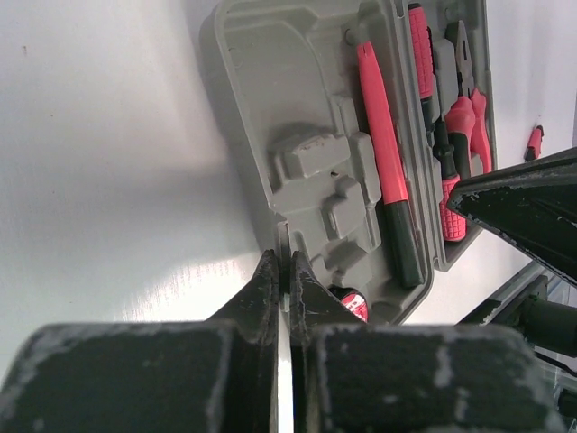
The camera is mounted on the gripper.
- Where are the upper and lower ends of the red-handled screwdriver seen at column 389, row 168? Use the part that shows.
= column 364, row 43 and column 412, row 287
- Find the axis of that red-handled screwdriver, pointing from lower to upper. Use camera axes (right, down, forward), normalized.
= (-0.28, -0.89, -0.35)
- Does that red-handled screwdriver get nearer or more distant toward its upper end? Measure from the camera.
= nearer
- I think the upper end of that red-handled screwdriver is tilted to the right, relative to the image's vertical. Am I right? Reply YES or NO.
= NO
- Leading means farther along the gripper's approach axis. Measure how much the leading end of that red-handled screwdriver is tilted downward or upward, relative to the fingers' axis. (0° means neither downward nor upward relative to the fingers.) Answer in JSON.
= {"direction": "up", "degrees": 61}
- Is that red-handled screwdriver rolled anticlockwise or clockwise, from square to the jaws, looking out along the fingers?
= anticlockwise
